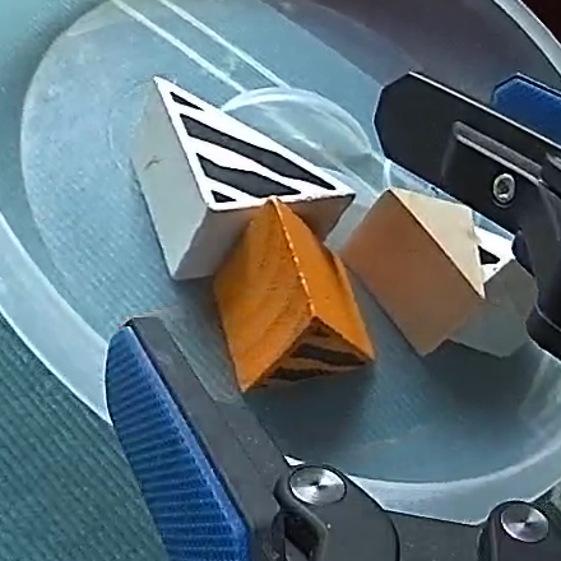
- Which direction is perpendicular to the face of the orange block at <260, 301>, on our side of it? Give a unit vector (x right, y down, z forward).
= (-0.84, 0.08, -0.53)
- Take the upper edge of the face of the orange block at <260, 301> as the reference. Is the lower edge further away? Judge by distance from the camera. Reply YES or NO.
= YES
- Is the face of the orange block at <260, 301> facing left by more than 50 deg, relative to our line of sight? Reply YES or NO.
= YES
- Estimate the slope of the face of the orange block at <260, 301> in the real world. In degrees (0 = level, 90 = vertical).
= 88 deg
